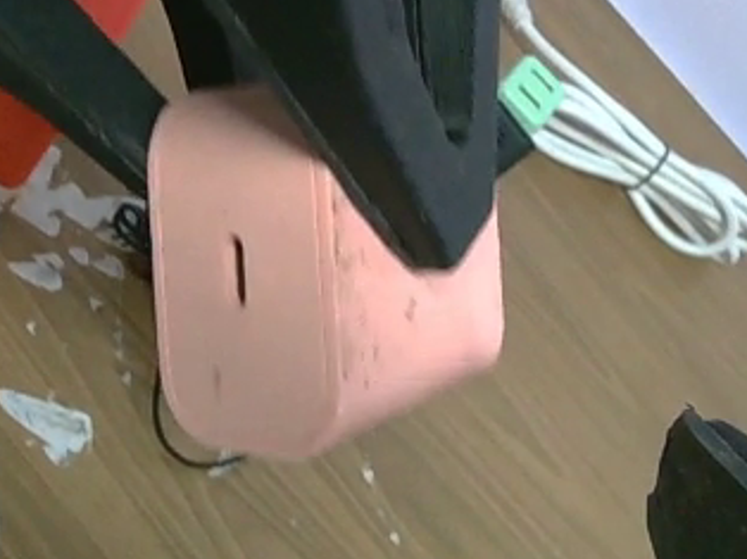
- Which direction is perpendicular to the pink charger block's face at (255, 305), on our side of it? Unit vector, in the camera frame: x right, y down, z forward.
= (-0.40, 0.16, -0.90)
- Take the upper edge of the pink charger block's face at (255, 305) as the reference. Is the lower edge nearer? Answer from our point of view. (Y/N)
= N
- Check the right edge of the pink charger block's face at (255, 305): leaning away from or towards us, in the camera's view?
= towards us
